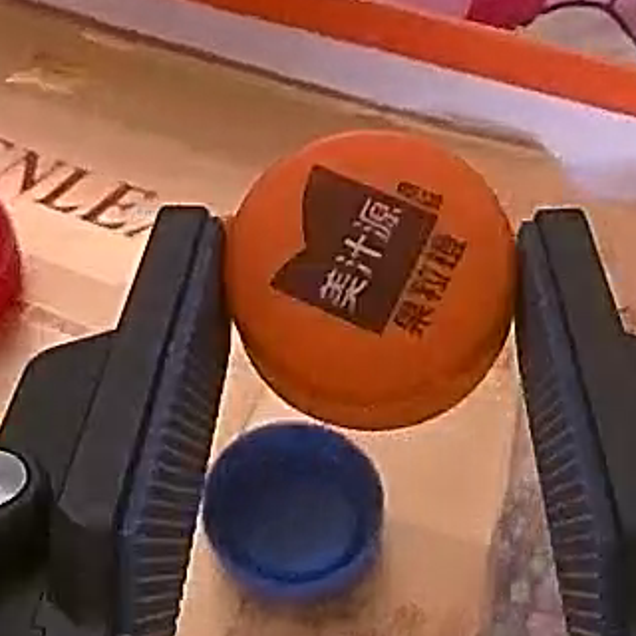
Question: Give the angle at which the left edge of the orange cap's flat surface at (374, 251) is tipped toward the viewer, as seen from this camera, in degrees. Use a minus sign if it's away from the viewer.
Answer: -3

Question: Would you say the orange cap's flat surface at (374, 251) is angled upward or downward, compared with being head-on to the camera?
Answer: up

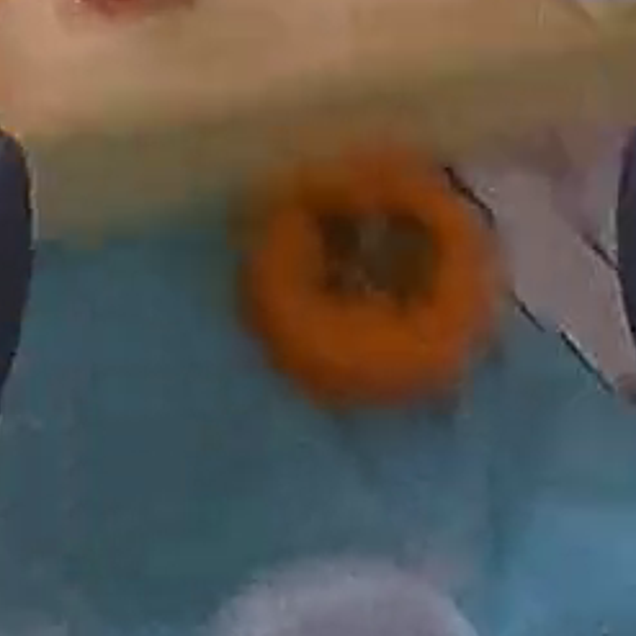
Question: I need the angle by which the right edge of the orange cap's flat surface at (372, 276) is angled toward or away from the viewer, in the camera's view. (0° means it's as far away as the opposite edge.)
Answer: 11 degrees away

